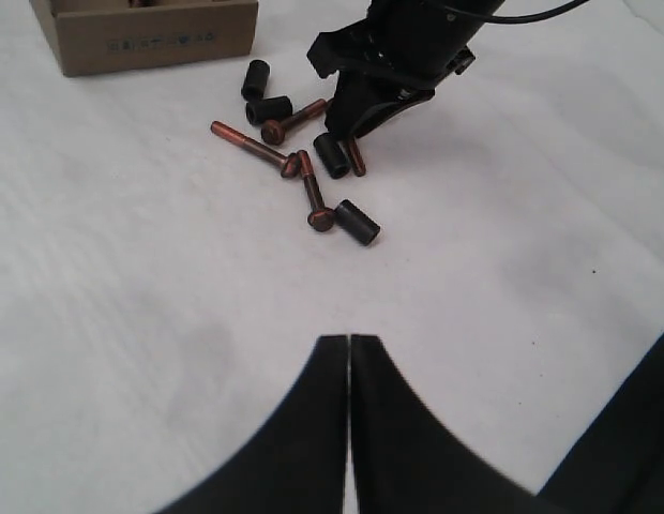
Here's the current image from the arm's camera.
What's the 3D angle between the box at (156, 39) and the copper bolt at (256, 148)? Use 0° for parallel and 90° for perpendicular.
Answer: 59 degrees
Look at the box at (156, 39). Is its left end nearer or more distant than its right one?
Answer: nearer
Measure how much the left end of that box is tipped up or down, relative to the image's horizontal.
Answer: down by 4 degrees
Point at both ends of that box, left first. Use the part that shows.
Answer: (41, 46) and (260, 32)
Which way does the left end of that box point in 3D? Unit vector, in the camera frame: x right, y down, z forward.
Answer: (-0.82, 0.28, -0.50)
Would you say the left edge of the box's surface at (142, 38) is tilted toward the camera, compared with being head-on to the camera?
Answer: yes
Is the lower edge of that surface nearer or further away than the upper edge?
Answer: further away
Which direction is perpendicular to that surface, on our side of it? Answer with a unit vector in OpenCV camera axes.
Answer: (0.48, 0.81, -0.34)
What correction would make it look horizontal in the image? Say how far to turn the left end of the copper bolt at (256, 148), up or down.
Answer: turn it down by 28 degrees
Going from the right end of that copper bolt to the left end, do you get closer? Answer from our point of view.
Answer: no
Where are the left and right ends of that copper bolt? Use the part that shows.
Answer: (211, 124) and (299, 171)
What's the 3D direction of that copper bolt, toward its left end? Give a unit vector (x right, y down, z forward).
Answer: (-0.87, -0.48, 0.11)
